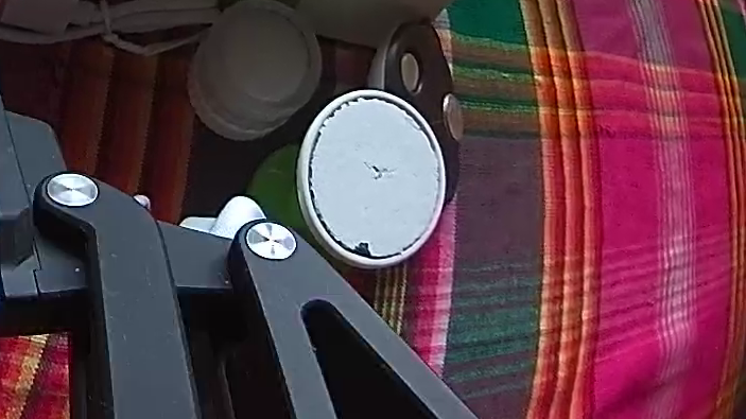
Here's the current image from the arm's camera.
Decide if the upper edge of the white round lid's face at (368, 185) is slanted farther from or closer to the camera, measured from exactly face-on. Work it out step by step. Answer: Normal (right, down, forward): x=0.53, y=-0.23, z=-0.82
Result: Farther from the camera
